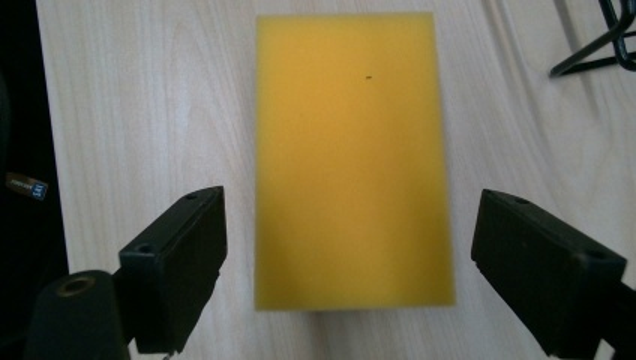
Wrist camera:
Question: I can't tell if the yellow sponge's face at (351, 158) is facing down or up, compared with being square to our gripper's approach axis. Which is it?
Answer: up

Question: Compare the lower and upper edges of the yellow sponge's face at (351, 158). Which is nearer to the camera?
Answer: the lower edge

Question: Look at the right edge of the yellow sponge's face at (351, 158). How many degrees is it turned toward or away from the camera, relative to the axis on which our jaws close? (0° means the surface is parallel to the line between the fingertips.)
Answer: 1° toward the camera

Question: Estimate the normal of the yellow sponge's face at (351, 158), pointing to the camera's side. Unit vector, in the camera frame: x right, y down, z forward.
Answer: (-0.01, -0.11, -0.99)

